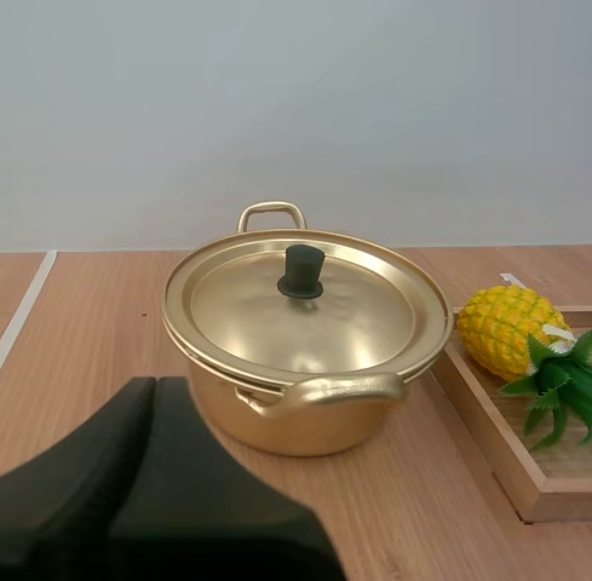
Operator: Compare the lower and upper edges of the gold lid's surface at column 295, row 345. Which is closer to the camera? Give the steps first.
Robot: Normal (right, down, forward): [0.07, -0.84, -0.54]
Result: lower
